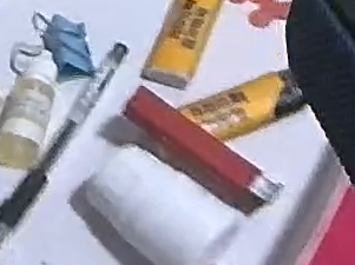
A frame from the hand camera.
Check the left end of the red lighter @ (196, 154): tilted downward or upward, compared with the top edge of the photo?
upward
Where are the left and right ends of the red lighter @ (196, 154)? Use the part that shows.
(127, 100) and (266, 205)
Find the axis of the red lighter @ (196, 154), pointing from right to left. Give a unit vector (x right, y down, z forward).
(-0.78, -0.62, 0.02)
